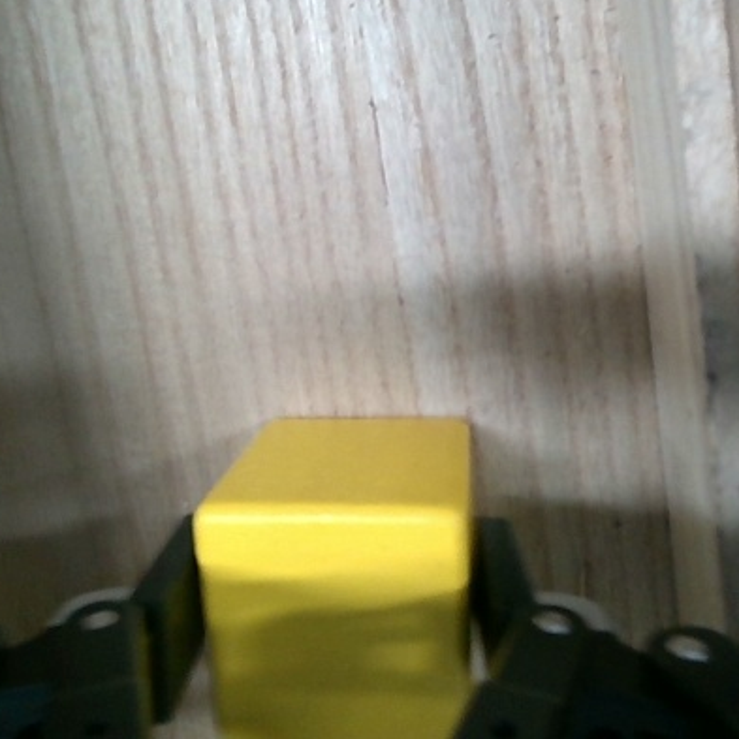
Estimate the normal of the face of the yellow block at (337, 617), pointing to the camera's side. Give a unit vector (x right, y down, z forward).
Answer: x=-0.13, y=0.20, z=-0.97
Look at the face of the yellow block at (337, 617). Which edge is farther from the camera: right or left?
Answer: The left edge.
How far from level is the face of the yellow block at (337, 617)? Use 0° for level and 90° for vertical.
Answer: 4°.
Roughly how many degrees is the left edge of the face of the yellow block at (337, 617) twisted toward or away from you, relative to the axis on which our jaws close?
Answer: Away from me by 6°.
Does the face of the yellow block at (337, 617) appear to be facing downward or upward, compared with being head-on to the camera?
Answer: Downward.
